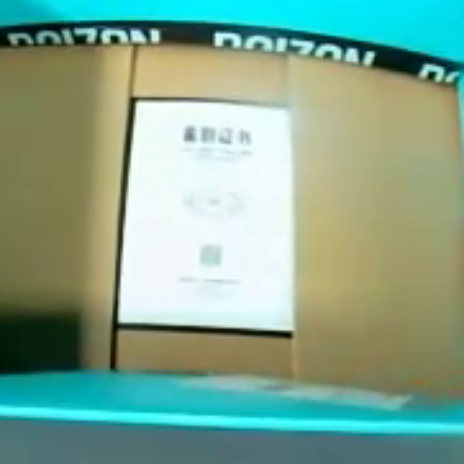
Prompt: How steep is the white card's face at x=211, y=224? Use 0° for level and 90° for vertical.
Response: 1 deg

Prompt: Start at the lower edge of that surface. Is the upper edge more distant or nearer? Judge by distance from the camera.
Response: more distant

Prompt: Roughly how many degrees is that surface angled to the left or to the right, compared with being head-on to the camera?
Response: right by 1 deg

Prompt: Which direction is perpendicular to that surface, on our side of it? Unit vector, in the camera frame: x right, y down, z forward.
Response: (0.05, -0.28, -0.96)

